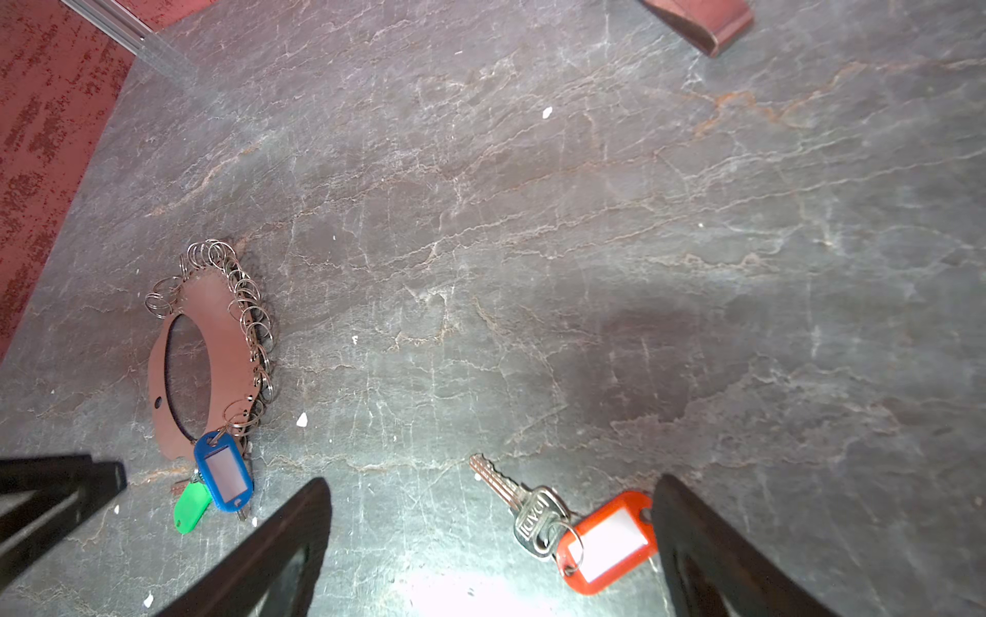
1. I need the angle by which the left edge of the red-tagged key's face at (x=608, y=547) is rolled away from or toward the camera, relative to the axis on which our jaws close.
away by 21°
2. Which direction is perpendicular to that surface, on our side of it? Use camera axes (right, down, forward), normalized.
(-0.33, -0.29, -0.90)
